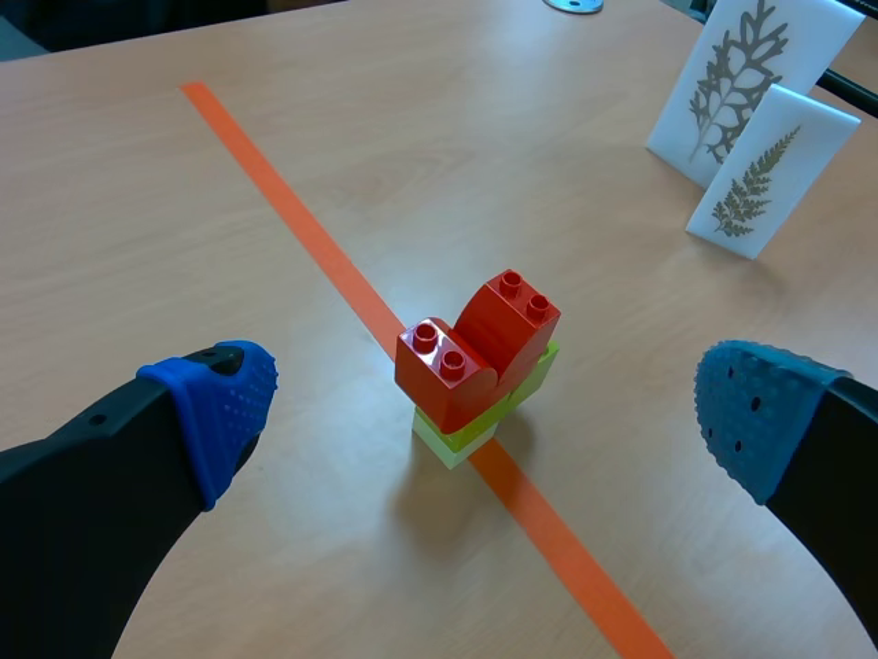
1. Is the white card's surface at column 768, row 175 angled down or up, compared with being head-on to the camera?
Down
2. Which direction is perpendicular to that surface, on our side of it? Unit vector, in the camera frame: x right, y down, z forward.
x=-0.52, y=0.63, z=-0.58
